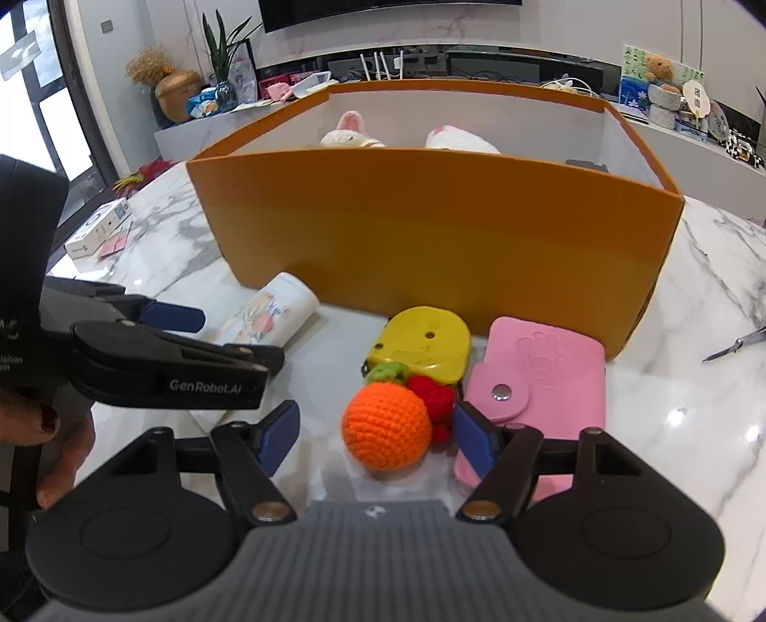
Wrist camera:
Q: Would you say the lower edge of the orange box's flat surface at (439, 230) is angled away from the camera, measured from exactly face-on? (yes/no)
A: Yes
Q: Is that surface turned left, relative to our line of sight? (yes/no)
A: Yes
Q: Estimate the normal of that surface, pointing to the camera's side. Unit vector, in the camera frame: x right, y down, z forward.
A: [-0.37, 0.68, -0.63]
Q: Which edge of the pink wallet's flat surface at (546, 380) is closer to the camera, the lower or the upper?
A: Lower
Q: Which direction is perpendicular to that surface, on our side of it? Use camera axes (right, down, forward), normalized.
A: [-0.06, -0.65, -0.76]
